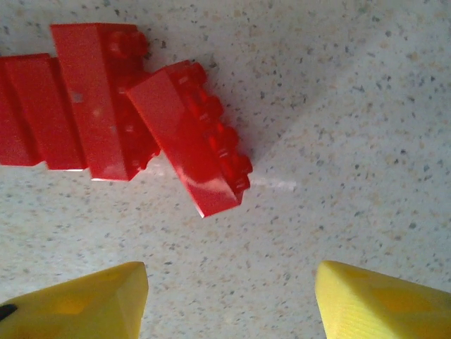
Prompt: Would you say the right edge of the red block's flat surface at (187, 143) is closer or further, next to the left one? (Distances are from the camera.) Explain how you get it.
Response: Normal (right, down, forward): [-0.12, 0.42, -0.90]
Result: closer

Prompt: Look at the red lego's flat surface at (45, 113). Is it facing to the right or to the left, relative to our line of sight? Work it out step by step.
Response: Normal (right, down, forward): [-0.12, 0.42, -0.90]
Result: left

